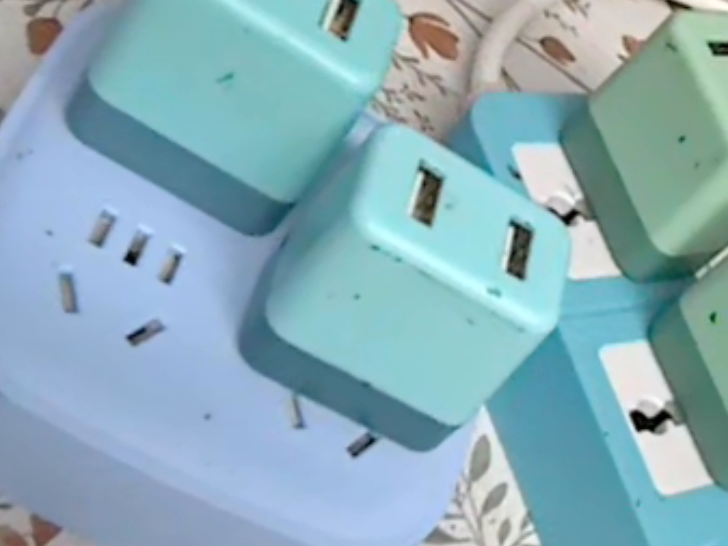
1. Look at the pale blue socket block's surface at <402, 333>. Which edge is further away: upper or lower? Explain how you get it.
Normal (right, down, forward): (-0.21, 0.71, -0.67)
Result: the lower edge
